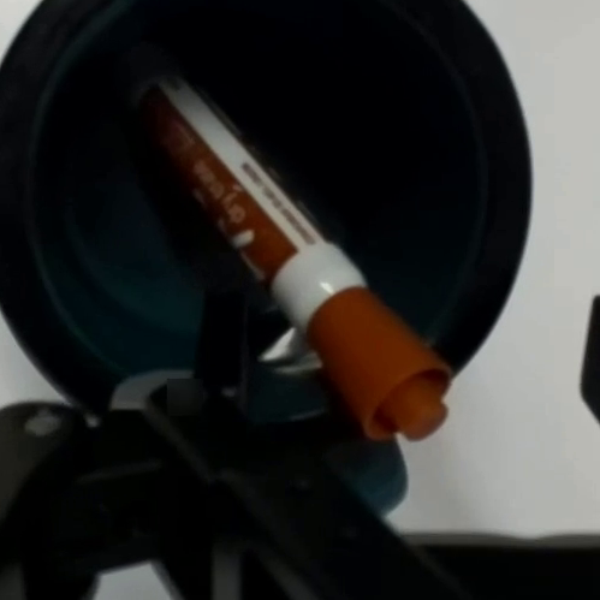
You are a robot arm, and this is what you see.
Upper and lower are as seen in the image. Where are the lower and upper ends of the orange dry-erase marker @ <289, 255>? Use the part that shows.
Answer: <435, 430> and <147, 83>
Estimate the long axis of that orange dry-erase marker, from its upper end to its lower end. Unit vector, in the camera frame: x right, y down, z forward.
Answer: (0.52, 0.65, -0.54)
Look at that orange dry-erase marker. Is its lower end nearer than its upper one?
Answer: yes
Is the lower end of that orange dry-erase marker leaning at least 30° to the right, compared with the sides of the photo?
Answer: yes
